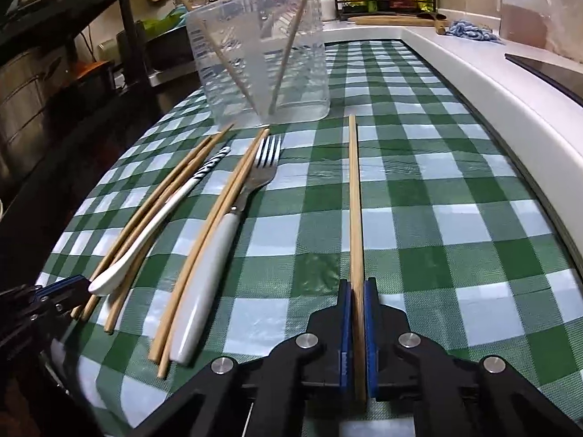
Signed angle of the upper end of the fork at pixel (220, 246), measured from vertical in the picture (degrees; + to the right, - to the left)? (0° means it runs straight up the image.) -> 25
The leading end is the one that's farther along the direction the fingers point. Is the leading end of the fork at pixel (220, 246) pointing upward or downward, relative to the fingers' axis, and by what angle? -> 28° upward
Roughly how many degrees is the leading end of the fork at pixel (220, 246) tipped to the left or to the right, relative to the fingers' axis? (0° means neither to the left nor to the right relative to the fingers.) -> 3° to the right
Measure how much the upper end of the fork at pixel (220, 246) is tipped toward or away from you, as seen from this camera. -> 43° away from me
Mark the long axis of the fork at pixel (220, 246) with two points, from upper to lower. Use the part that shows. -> (280, 136) and (175, 361)
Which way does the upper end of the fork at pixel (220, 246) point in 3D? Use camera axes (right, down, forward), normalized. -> x=0.21, y=-0.67, z=0.71
